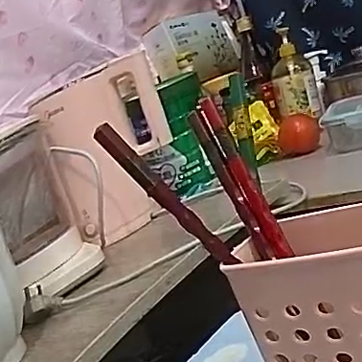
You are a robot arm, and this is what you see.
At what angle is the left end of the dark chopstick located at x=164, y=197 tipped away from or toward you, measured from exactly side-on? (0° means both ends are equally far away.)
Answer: 12 deg toward
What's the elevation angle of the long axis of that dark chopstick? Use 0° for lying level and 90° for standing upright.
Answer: 67 deg
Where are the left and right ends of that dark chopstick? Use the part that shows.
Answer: x=97, y=129 and x=235, y=265
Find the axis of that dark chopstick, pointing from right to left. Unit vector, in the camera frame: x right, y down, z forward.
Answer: [-0.70, -0.69, -0.21]
